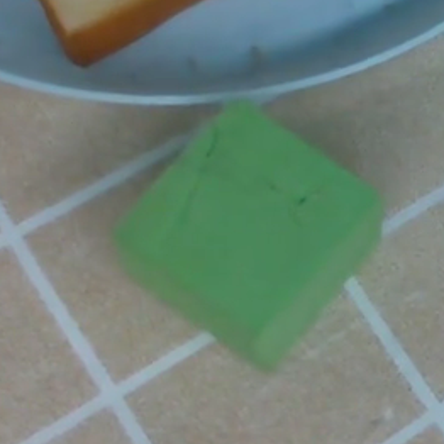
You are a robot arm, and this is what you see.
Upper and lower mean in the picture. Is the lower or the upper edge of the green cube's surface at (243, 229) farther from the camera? The upper edge.
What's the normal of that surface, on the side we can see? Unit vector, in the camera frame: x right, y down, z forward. [-0.03, -0.28, -0.96]
